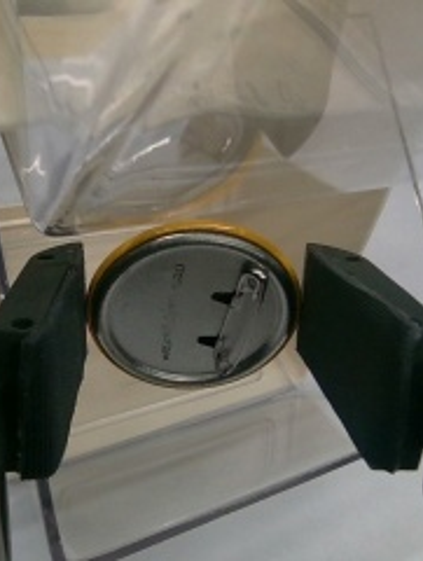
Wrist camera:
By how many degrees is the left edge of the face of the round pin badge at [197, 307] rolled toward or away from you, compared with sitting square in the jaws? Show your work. Normal (right, down, forward): x=0.12, y=0.29, z=-0.95
Line between the fingertips: x=1.00, y=0.00, z=0.10
Result: 2° toward
